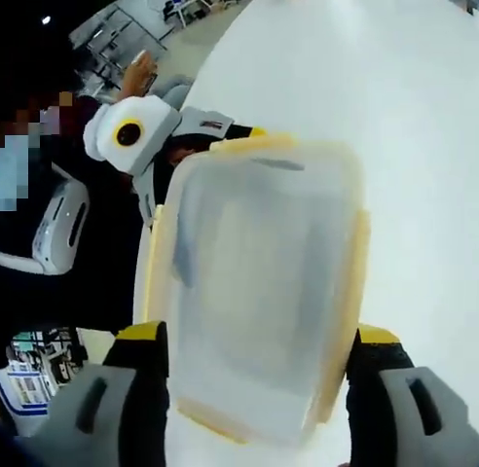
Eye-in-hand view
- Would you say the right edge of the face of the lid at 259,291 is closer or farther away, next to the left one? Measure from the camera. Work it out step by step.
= Normal (right, down, forward): x=-0.47, y=-0.20, z=-0.86
Result: Closer
